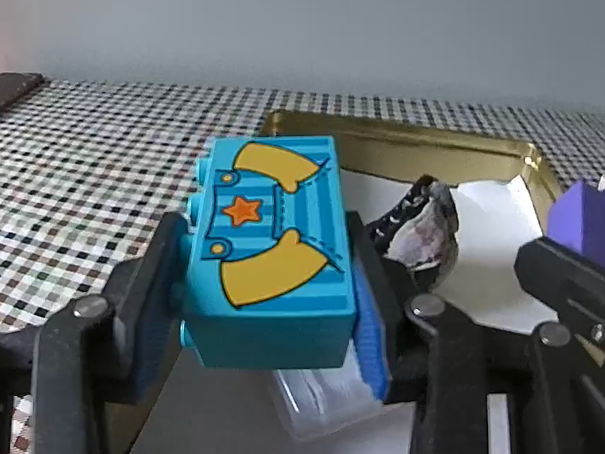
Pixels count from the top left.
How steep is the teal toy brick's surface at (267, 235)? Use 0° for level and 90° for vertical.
13°
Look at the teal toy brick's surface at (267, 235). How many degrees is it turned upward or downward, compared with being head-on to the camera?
38° up
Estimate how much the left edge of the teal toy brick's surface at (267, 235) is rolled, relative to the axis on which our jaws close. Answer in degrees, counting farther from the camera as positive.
4
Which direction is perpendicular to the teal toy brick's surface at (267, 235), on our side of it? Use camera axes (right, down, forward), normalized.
(0.02, -0.63, -0.78)
